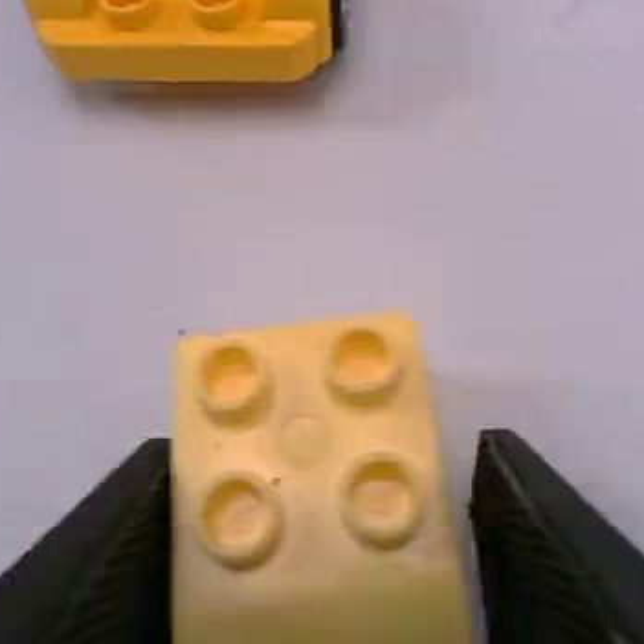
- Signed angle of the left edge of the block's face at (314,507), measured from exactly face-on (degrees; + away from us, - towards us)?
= 1
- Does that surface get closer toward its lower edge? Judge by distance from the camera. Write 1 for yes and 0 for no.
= 1
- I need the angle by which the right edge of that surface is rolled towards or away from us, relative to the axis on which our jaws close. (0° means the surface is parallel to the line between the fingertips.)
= 1° away.
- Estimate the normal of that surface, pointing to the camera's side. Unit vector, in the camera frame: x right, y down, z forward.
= [-0.01, -0.38, -0.93]
